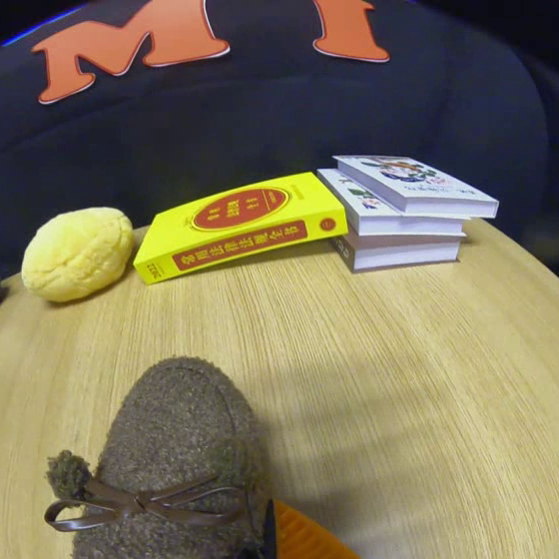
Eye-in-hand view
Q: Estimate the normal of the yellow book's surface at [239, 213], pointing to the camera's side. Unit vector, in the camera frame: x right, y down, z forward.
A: [-0.22, -0.76, -0.62]
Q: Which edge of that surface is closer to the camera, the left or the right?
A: the right edge
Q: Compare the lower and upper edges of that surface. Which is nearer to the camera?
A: the lower edge
